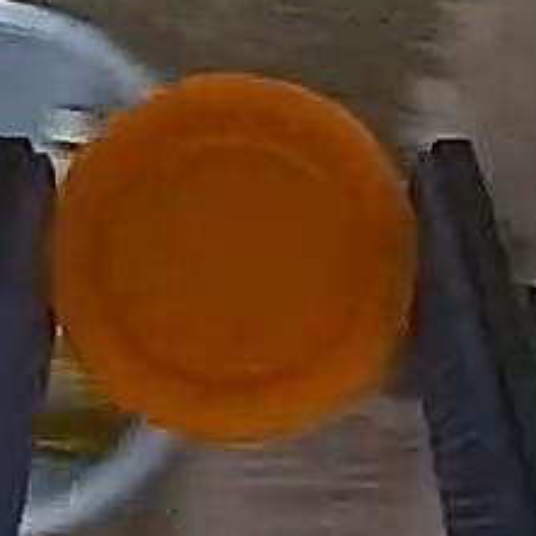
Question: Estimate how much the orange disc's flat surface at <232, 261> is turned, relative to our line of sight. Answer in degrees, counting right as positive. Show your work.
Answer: Normal (right, down, forward): [-0.02, 0.12, -0.99]
Result: -2

